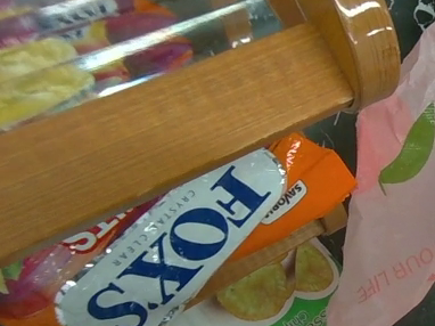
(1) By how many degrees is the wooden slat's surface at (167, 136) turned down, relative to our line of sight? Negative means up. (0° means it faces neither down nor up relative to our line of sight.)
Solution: -12
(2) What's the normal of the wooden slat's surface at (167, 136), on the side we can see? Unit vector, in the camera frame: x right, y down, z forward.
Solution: x=-0.05, y=-0.16, z=-0.99
